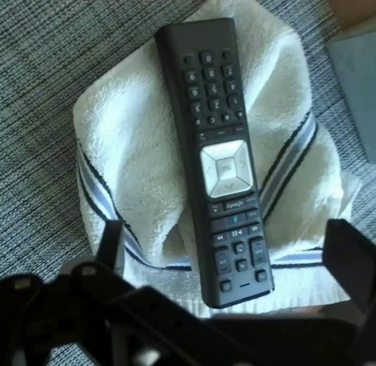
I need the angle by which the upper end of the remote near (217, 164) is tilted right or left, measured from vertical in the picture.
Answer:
9 degrees left
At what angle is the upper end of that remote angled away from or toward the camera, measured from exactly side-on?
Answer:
7 degrees toward the camera
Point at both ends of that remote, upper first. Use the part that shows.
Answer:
(194, 19) and (240, 306)
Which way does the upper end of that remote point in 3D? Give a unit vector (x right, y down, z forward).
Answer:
x=-0.17, y=-0.98, z=-0.14
